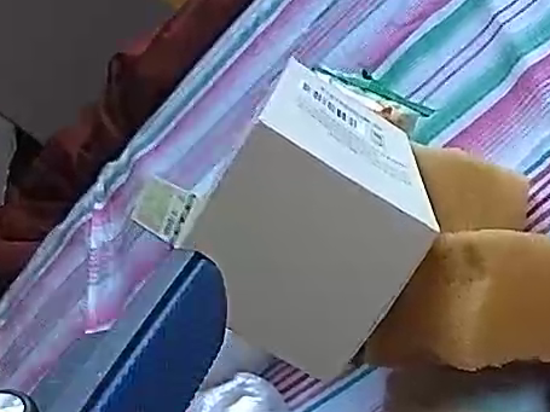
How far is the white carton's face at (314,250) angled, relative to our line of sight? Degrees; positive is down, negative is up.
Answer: 23
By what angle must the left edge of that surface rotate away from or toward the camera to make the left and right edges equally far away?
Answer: turn it 4° toward the camera
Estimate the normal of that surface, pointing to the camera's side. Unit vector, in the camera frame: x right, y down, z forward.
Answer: (-0.12, 0.34, -0.93)
